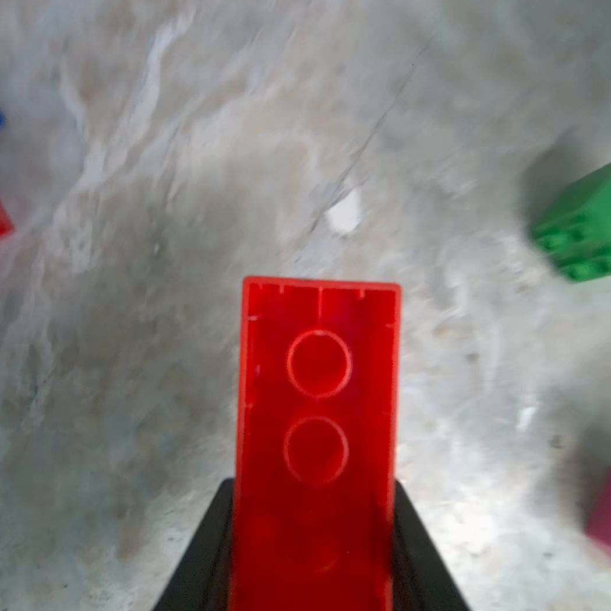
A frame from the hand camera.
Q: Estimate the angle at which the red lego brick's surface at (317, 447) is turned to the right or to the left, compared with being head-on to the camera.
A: 3° right
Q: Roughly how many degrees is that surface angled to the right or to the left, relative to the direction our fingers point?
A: 2° right
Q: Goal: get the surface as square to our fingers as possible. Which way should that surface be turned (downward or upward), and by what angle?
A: turn it 31° down
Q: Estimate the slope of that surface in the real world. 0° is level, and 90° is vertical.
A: 11°
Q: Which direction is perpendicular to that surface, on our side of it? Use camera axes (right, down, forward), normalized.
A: x=0.03, y=0.01, z=-1.00
